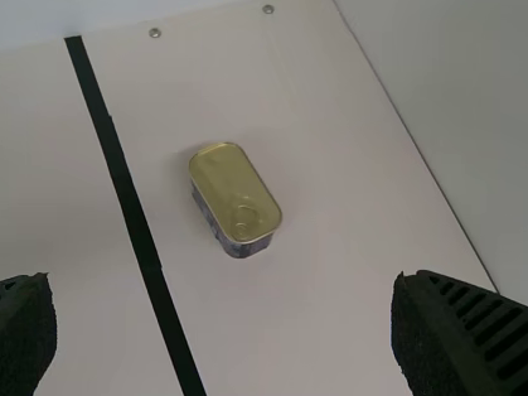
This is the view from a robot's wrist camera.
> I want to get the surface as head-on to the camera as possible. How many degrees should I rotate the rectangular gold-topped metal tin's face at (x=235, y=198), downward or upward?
Turn it 25 deg down
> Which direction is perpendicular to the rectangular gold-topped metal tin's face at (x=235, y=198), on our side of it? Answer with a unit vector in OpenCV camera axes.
[0.10, -0.43, -0.90]
